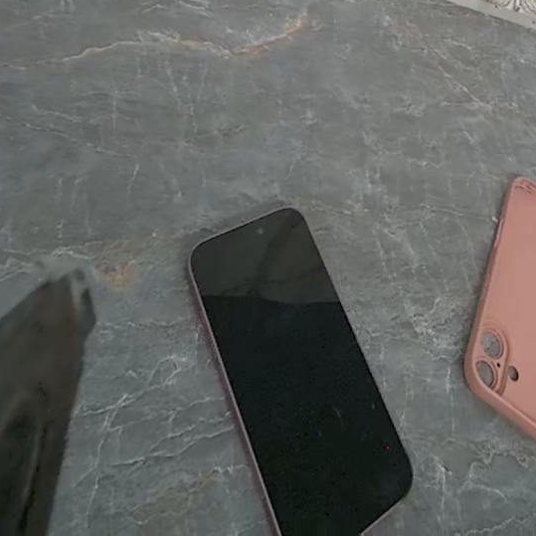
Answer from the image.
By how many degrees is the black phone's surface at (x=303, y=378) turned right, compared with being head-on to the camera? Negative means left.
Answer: 18
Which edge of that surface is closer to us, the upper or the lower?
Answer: the lower edge
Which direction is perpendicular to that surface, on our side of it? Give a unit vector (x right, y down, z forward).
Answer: [0.26, -0.37, -0.89]
